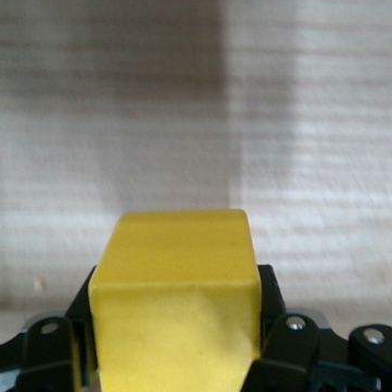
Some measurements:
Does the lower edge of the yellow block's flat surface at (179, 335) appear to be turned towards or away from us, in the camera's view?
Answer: away from us
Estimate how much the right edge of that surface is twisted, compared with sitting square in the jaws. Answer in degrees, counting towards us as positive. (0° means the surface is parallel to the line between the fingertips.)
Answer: 0
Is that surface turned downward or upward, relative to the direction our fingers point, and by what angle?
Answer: 4 deg downward
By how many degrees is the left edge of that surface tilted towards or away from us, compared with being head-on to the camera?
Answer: 4 deg away from us
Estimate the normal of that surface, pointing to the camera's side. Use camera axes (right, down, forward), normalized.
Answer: (-0.02, 0.34, -0.94)
